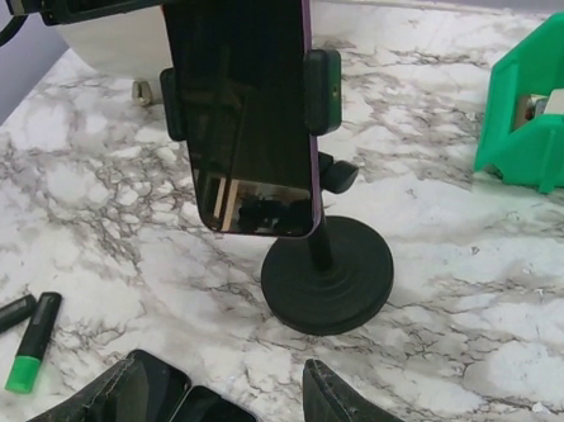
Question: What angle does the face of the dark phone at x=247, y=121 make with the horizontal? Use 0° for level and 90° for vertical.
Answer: 58°.

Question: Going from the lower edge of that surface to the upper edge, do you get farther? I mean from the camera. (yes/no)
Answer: No.

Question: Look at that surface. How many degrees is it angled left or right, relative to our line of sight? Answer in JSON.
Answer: {"direction": "left", "degrees": 25}

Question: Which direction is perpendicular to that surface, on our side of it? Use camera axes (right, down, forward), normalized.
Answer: x=-0.36, y=0.35, z=-0.87

